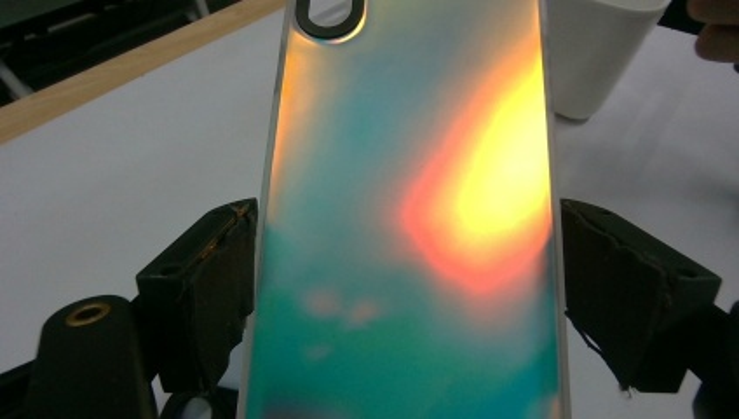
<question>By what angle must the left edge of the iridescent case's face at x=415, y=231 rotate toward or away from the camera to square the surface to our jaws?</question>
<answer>turn it toward the camera by 5°</answer>
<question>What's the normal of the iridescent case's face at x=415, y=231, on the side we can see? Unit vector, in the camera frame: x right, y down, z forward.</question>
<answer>x=-0.08, y=-0.15, z=-0.98</answer>
